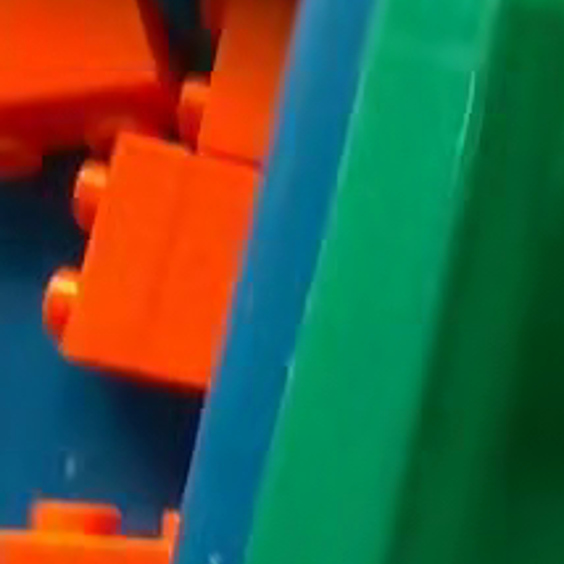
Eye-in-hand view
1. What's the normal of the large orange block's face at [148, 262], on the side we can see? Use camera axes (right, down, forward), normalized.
[-0.16, -0.28, -0.95]
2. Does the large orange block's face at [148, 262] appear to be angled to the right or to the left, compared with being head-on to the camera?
Left
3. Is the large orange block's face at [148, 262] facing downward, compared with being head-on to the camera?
Nope
